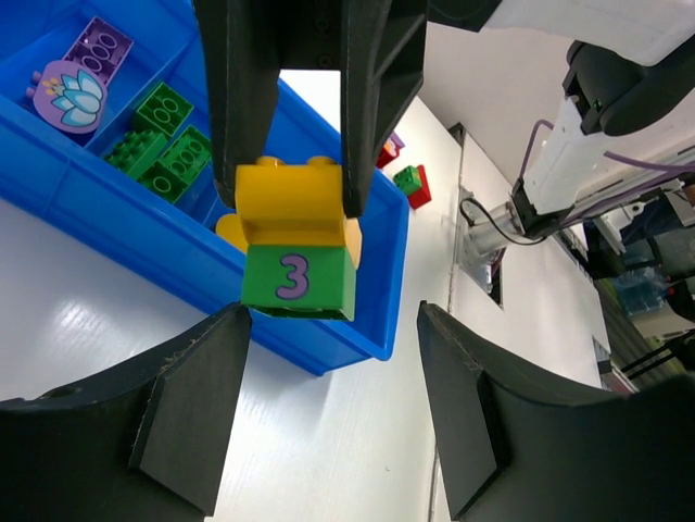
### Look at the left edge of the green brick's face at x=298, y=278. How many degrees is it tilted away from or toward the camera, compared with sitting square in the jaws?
6 deg away

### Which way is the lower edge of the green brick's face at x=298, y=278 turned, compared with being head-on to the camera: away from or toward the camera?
Toward

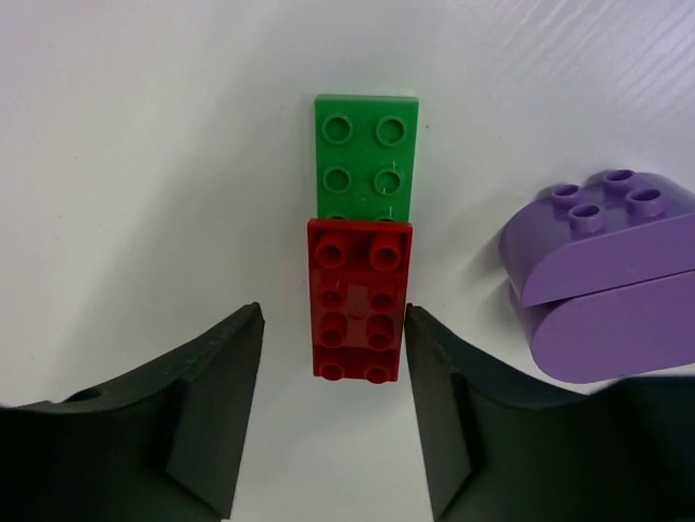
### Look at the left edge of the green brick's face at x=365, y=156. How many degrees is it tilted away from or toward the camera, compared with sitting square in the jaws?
4 deg away

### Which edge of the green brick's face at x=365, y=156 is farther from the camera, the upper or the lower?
Lower

